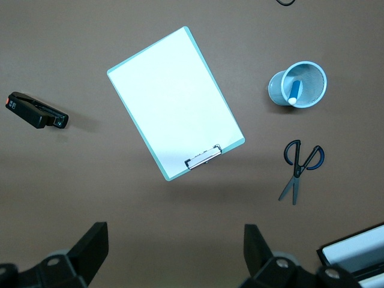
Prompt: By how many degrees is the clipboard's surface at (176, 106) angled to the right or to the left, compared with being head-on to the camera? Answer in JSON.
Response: {"direction": "left", "degrees": 7}

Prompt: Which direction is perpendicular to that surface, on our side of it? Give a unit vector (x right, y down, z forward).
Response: x=-0.05, y=0.13, z=-0.99

